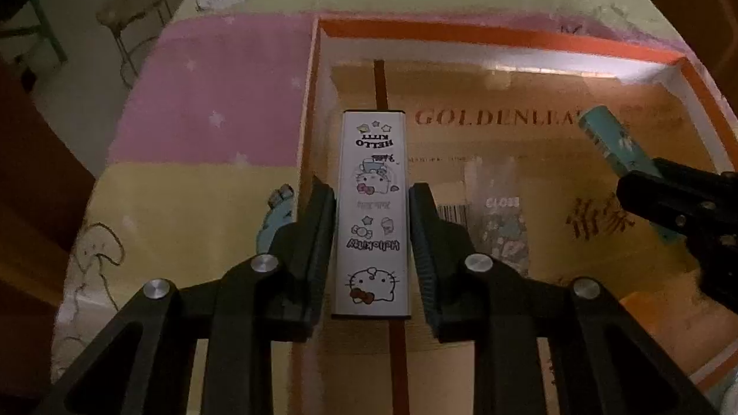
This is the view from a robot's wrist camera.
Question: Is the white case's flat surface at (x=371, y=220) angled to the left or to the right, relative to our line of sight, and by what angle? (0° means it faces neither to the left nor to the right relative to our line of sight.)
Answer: Right by 1°

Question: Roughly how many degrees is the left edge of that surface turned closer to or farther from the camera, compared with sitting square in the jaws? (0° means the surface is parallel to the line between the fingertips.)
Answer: 0°

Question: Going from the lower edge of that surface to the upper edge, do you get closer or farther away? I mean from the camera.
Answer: Farther away

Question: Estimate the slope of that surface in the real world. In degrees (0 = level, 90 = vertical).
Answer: 7°

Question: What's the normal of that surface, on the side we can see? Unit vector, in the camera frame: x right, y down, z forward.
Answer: (0.00, -0.33, -0.94)

